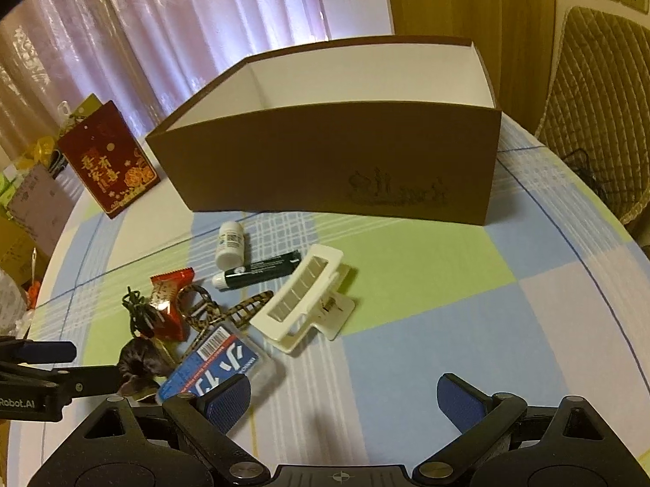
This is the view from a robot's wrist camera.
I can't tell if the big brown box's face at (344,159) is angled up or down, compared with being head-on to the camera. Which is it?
down
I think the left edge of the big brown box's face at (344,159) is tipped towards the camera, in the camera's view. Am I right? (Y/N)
N
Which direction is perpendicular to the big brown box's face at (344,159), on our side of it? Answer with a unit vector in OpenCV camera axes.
[-0.28, 0.75, -0.59]
